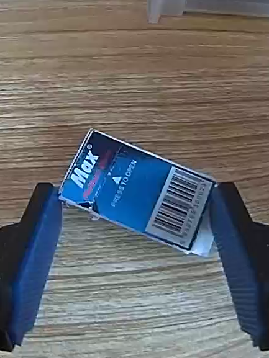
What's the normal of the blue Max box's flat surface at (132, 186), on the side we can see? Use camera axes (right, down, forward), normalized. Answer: [0.07, -0.29, -0.95]
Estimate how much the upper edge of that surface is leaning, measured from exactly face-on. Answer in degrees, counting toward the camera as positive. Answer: -16
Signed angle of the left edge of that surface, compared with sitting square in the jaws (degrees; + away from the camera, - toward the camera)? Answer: -4
